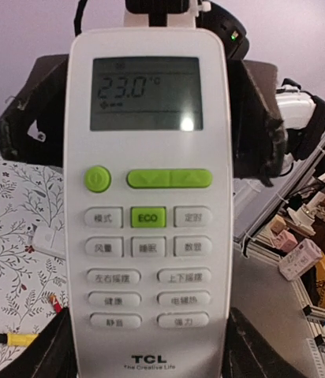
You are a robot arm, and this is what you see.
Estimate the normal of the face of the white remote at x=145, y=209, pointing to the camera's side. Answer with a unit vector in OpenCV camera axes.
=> (0.08, -0.01, -1.00)
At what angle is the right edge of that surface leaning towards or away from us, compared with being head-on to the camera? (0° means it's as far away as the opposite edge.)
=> away by 1°
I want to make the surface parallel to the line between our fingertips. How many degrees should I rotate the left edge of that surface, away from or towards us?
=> turn it away from us by 2°
